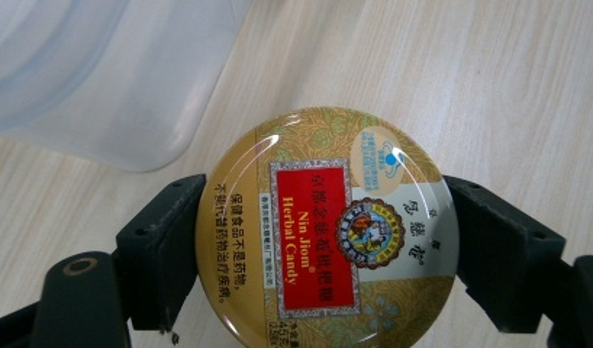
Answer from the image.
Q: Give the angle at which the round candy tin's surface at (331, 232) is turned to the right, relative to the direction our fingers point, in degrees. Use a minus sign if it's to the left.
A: -1
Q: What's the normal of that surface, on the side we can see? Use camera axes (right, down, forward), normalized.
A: [0.00, -0.10, -1.00]
